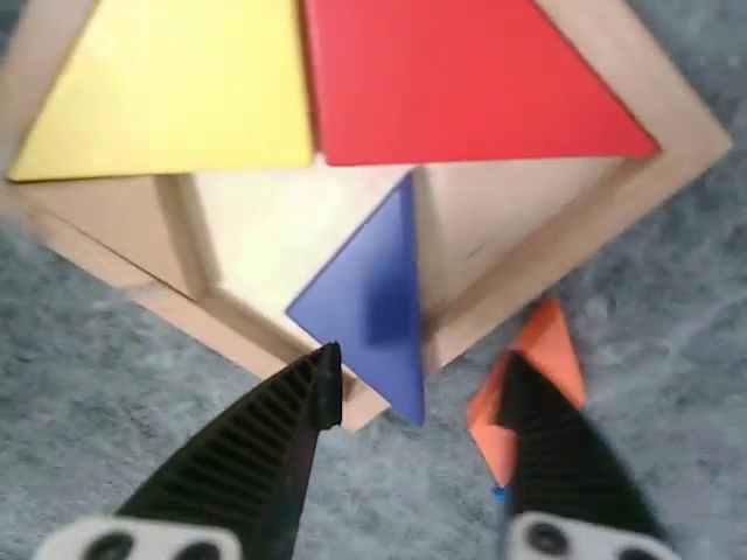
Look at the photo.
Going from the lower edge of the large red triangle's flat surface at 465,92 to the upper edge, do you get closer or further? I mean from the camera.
closer
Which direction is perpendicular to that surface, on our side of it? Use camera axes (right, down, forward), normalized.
(-0.05, 0.52, -0.85)
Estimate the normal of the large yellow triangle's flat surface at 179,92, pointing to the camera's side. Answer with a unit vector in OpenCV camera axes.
(-0.06, 0.52, -0.85)
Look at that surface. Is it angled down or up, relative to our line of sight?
down
